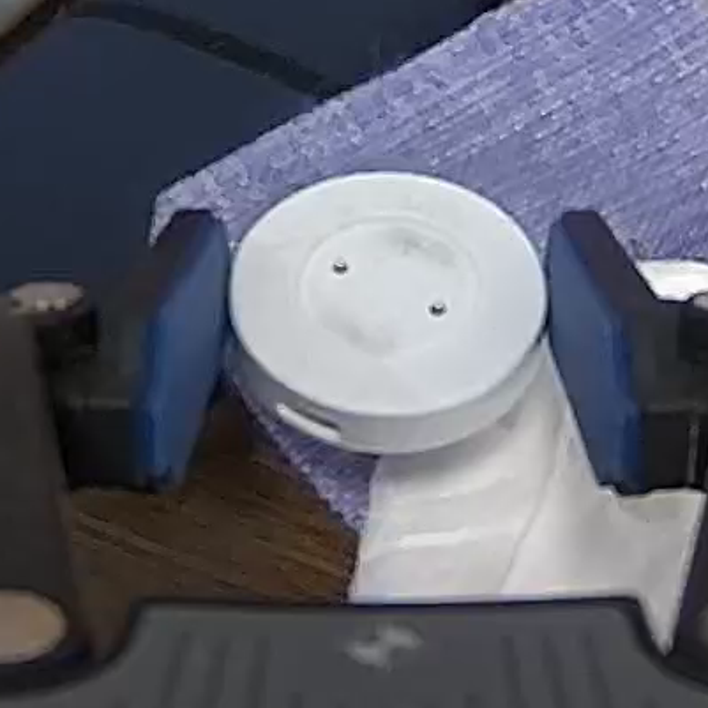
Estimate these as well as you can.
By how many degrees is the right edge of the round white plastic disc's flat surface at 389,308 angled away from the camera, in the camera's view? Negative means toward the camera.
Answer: 3
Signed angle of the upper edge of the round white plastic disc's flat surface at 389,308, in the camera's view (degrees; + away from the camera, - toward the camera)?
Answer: 31
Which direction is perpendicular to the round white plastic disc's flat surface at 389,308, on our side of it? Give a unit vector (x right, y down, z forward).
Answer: x=0.02, y=-0.49, z=-0.87
